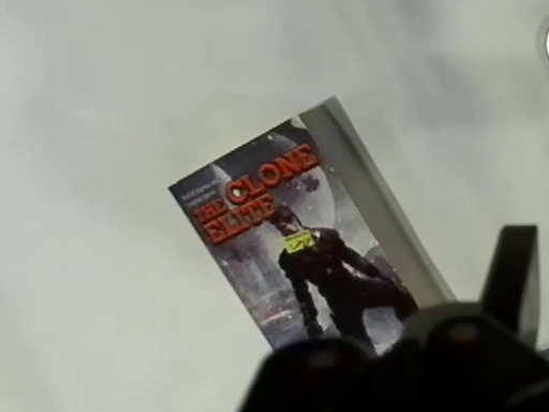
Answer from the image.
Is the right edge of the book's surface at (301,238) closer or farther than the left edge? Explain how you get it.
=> Normal (right, down, forward): (-0.50, 0.34, -0.79)
Result: closer
